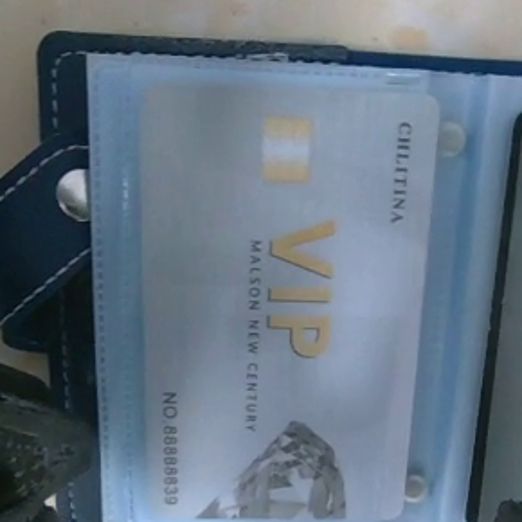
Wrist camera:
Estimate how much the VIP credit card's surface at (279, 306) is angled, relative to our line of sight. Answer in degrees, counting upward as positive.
-13

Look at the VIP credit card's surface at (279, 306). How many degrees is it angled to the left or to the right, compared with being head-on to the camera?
right by 3 degrees

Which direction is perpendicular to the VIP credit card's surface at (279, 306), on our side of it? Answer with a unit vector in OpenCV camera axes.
[0.03, 0.17, -0.99]

